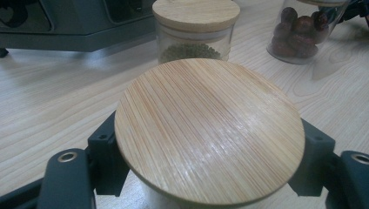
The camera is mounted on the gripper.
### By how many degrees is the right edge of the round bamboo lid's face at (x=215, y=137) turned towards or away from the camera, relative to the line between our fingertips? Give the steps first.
Normal (right, down, forward): [0.01, -0.69, -0.73]
Line between the fingertips: [1.00, 0.00, 0.00]
Result: 0 deg

